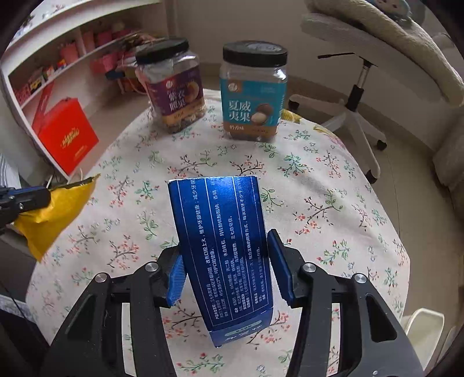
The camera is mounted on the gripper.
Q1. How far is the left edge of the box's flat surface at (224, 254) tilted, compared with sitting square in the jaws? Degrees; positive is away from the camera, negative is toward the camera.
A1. -23

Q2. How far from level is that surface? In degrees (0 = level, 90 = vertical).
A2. 36°

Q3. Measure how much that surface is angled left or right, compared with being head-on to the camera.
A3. 22° right

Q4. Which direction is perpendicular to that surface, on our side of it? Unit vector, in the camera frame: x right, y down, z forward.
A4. [0.40, -0.07, -0.91]

